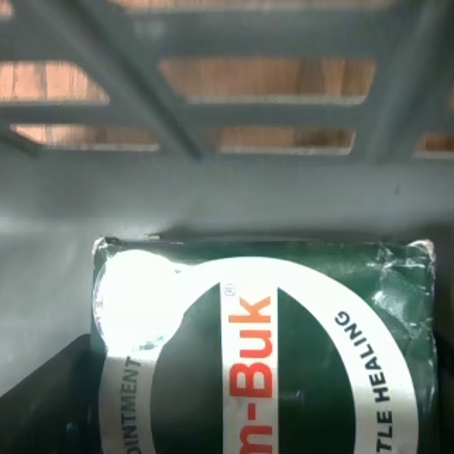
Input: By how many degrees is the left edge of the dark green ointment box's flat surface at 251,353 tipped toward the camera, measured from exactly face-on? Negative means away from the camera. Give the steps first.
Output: Normal (right, down, forward): x=-0.17, y=-0.05, z=-0.98
Result: -7
